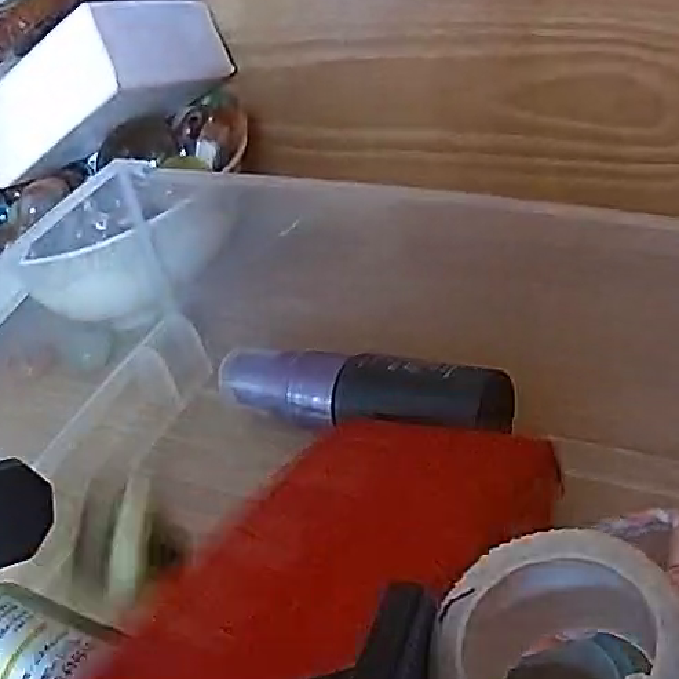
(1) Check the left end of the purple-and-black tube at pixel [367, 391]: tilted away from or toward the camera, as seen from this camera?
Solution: away from the camera
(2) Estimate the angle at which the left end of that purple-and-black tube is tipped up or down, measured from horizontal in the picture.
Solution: 4° up
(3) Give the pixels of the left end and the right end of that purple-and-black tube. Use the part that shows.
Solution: [218, 380] and [516, 402]
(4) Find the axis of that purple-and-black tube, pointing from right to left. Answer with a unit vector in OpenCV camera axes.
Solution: [-0.84, -0.04, 0.55]
